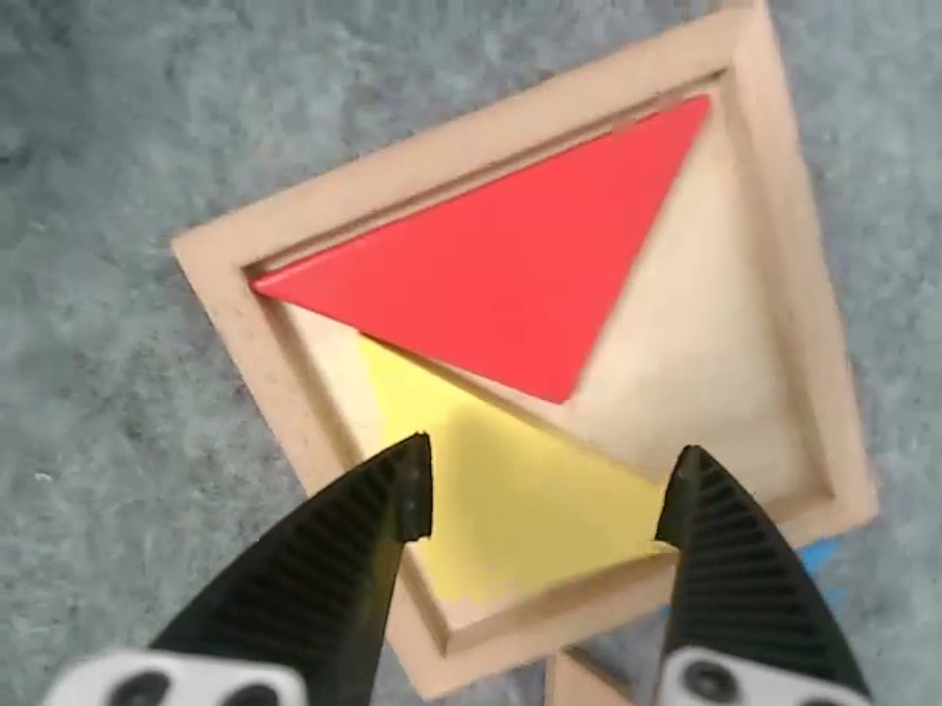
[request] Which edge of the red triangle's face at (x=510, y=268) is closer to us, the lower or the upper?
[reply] The upper edge
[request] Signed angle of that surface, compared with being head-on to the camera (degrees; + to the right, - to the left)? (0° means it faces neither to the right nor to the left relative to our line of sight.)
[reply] 11
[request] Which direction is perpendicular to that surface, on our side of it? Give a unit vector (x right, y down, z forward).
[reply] (0.13, 0.31, -0.94)
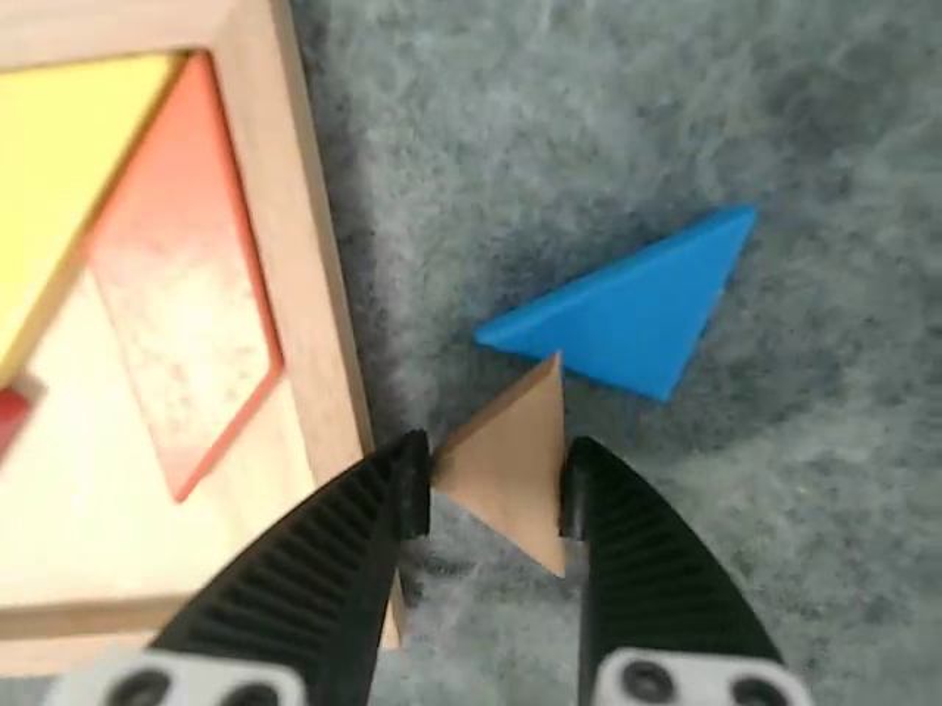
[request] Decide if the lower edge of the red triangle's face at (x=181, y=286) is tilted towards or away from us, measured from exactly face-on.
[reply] Away from us
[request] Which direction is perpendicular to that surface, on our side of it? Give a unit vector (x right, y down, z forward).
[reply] (-0.02, 0.38, -0.92)
